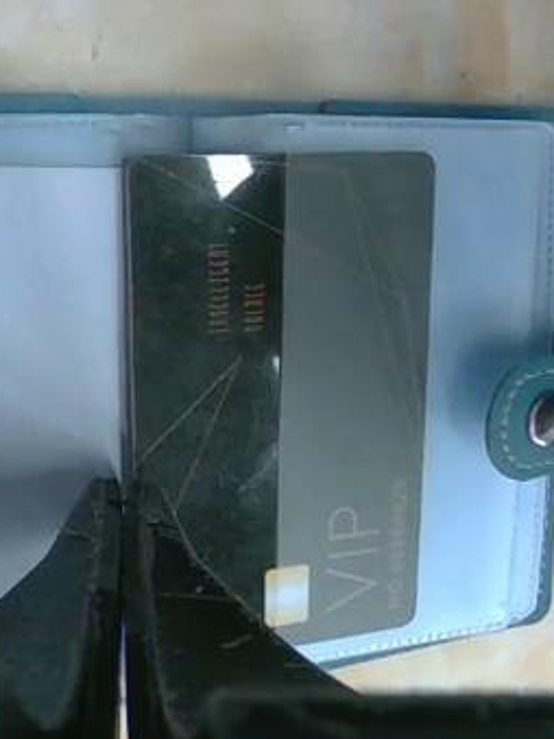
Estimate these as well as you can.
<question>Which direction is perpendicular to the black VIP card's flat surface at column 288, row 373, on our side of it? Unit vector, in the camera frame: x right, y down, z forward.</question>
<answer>(0.48, 0.15, -0.87)</answer>
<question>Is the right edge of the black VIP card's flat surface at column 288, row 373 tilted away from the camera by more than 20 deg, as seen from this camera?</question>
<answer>yes</answer>
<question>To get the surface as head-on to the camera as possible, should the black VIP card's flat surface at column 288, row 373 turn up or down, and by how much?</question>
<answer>turn it up by 10 deg</answer>
